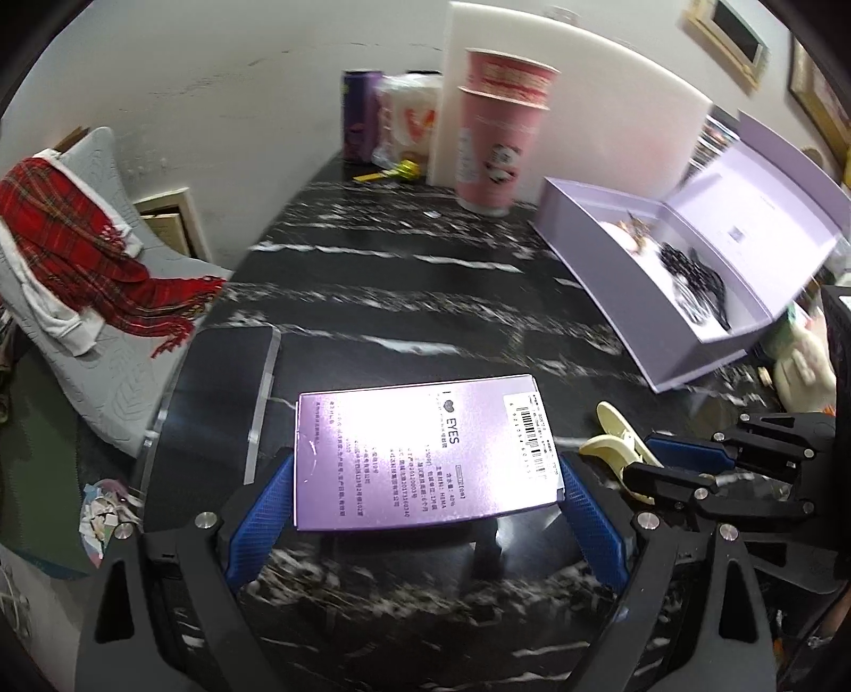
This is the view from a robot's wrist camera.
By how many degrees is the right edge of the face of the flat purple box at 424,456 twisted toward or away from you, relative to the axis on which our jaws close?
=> away by 1°
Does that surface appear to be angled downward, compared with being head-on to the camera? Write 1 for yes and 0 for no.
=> 0
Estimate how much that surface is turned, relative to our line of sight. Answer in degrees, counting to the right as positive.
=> 2
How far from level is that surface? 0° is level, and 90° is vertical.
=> 6°
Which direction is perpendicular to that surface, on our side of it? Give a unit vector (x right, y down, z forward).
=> (0.04, -0.56, -0.83)
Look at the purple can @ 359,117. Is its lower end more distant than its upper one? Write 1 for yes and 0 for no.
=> 1
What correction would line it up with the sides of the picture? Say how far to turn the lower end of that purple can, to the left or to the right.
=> 0°
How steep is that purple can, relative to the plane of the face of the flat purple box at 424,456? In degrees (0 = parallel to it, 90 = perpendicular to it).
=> 83°
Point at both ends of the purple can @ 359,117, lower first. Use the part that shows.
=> 360,164 and 360,70
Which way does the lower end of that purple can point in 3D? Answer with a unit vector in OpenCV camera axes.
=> (-0.07, 0.65, 0.76)
